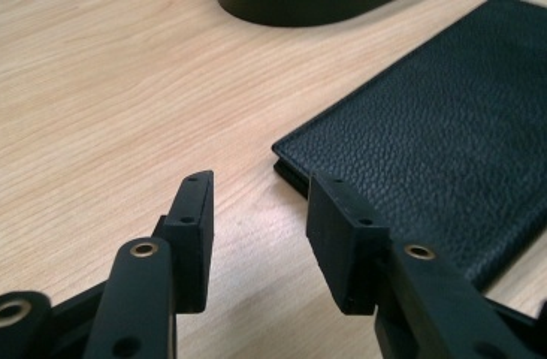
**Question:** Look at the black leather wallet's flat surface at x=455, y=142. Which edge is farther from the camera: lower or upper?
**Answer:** The upper edge

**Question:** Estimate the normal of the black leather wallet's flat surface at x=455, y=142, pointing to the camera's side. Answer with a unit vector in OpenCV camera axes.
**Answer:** (-0.02, -0.58, -0.81)

